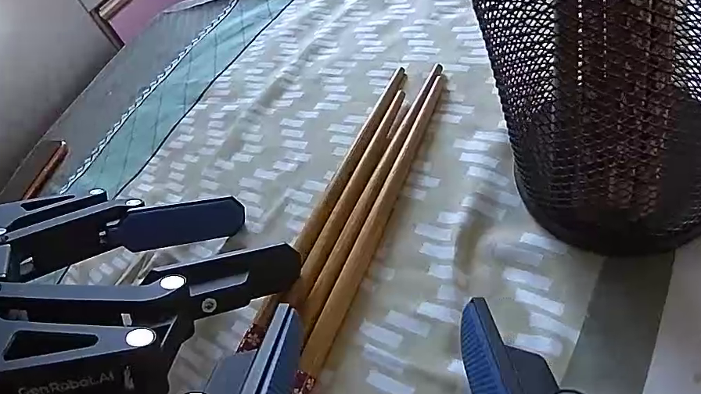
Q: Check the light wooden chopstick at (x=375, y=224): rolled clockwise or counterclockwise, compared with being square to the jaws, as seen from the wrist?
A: CW
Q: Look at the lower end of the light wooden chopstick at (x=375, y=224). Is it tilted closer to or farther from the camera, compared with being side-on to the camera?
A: Closer
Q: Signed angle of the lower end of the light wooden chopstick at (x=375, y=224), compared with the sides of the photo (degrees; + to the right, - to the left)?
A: -25
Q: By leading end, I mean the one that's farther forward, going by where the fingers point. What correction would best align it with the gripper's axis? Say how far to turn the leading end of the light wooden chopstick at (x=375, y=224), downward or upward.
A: Turn it 43° down
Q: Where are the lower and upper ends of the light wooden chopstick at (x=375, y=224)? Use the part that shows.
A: (x=306, y=372) and (x=443, y=75)
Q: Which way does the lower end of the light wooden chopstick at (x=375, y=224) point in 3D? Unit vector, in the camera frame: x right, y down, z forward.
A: [-0.40, 0.78, -0.48]
